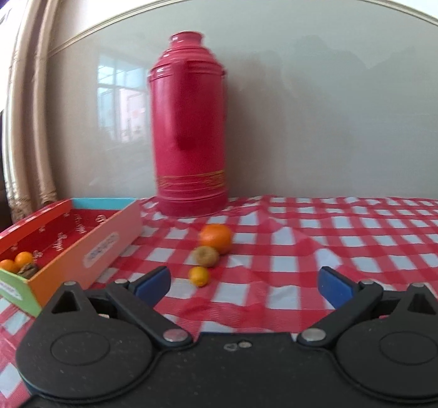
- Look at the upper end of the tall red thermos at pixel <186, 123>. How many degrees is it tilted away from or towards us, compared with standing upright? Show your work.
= Ends: upper <187, 31>; lower <193, 217>
Axis, lower to upper (right, down, forward): [-0.04, -0.93, -0.36]
Up: [-0.07, -0.94, -0.33]
Result: 2° towards us
